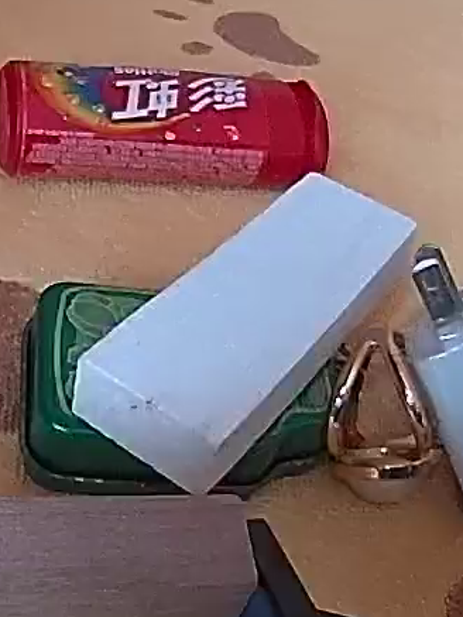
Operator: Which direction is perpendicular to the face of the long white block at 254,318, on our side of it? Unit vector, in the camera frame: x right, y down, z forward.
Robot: x=0.20, y=-0.74, z=-0.64
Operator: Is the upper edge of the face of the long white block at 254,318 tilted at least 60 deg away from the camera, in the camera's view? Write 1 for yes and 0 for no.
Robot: 0
